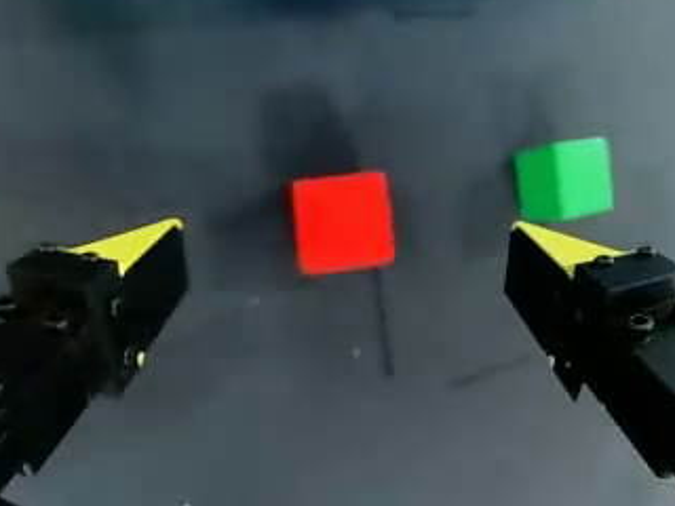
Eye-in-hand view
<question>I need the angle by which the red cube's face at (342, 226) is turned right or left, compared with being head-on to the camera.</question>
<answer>Right by 9 deg</answer>
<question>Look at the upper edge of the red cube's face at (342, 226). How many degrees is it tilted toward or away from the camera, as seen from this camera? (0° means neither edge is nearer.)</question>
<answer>Toward by 4 deg</answer>
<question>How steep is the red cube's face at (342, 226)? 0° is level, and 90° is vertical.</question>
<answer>2 deg</answer>
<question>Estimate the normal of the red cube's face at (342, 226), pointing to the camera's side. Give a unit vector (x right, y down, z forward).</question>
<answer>x=0.14, y=0.13, z=-0.98</answer>
